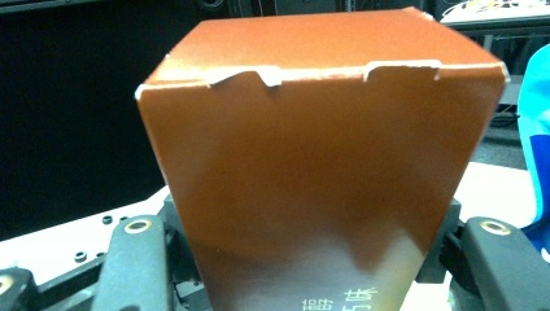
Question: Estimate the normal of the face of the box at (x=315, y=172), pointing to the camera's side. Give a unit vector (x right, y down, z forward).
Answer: (-0.01, 0.58, -0.82)

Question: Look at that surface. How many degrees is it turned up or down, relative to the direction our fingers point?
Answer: down by 17°

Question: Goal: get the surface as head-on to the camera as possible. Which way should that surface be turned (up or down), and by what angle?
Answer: turn it up by 39°

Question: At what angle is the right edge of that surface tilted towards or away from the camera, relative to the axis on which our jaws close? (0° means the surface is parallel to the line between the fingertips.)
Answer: towards the camera by 1°

